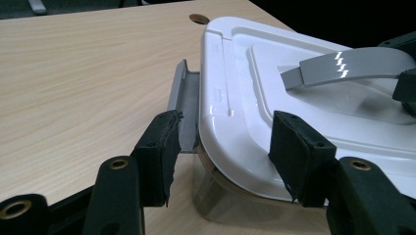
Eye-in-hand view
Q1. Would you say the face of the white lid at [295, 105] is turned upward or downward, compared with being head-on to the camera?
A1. up

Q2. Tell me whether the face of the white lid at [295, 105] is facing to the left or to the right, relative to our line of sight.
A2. right

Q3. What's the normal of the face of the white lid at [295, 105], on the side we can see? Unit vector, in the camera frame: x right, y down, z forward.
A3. x=0.25, y=-0.57, z=-0.78

